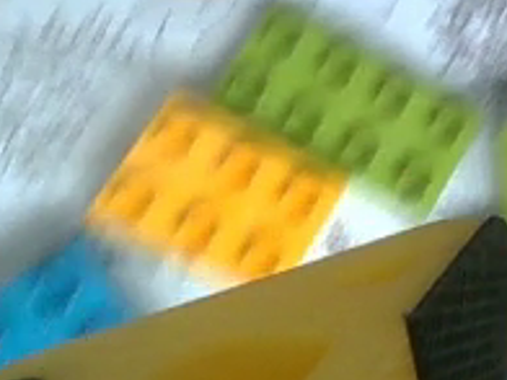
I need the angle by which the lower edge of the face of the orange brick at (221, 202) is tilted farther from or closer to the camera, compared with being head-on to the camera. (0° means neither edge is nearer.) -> farther from the camera by 5 degrees
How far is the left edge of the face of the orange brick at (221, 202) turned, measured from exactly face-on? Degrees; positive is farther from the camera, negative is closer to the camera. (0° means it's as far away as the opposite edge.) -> 4
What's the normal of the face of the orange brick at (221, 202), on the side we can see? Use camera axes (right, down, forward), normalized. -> (-0.04, 0.09, -1.00)
